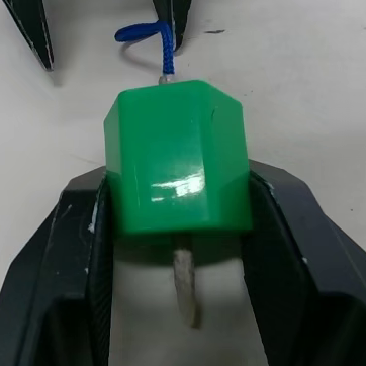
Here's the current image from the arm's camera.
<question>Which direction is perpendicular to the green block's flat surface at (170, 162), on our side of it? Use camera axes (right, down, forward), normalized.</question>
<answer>(-0.08, -0.27, -0.96)</answer>
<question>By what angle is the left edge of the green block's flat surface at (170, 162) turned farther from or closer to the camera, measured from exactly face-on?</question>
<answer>farther by 7°</answer>
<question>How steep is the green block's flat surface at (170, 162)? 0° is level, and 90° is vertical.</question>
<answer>9°</answer>
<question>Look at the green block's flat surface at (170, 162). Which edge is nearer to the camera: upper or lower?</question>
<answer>lower</answer>
